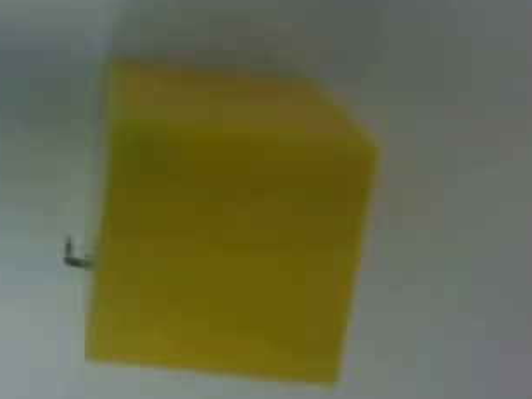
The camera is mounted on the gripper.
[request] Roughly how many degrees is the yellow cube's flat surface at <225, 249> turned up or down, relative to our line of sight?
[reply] Down by 22°.
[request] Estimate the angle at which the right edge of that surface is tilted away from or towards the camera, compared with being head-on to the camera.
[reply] Away by 7°.
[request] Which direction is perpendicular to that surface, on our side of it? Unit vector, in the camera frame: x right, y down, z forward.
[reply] x=0.15, y=0.34, z=-0.93
